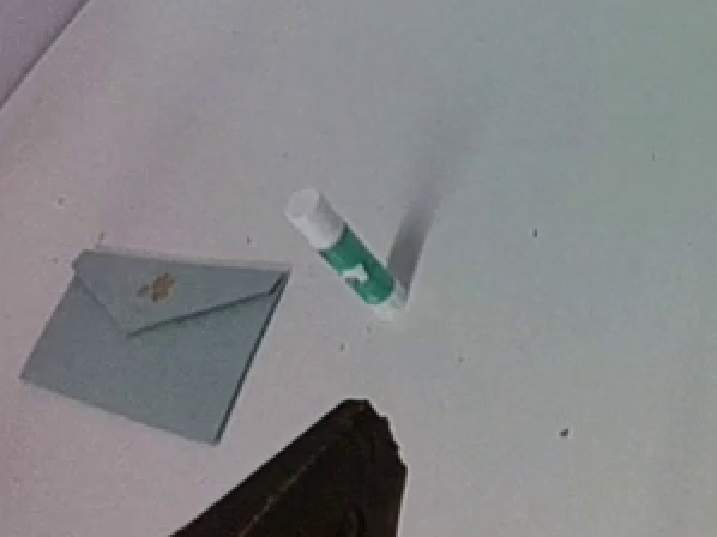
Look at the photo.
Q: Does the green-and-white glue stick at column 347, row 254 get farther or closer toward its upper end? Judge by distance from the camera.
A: closer
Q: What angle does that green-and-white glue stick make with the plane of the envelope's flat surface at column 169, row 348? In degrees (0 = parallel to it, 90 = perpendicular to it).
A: 87°
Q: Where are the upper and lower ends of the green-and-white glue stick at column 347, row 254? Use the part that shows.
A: column 293, row 194 and column 402, row 312
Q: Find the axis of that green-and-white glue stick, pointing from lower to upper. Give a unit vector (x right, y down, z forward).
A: [-0.54, -0.56, -0.62]
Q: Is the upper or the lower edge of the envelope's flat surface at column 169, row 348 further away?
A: the upper edge
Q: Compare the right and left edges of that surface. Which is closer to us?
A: the right edge
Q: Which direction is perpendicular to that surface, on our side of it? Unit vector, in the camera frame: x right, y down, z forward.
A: [-0.53, -0.54, -0.66]
